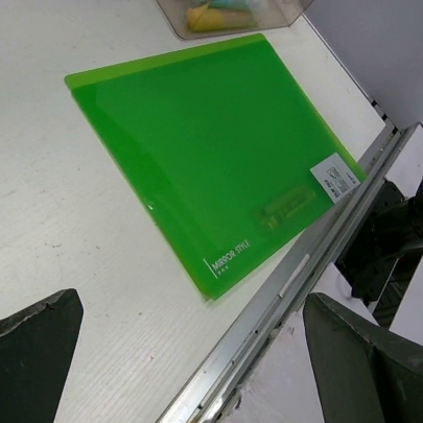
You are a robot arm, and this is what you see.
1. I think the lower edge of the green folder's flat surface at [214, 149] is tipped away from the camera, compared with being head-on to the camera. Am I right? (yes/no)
No.
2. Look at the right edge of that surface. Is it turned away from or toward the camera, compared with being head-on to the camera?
Away.
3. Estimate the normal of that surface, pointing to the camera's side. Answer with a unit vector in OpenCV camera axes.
x=0.49, y=-0.41, z=-0.77
